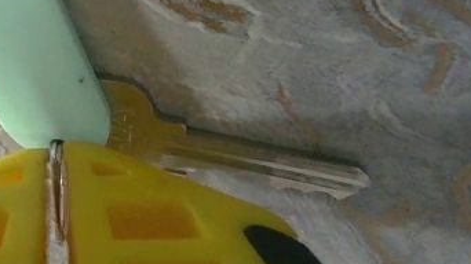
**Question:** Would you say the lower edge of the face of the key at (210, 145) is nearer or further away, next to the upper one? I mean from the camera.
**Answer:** Further away

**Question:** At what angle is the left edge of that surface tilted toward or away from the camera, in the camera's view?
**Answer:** Away from the camera by 3 degrees

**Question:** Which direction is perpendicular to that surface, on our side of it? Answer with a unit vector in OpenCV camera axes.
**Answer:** (-0.01, 0.65, -0.76)

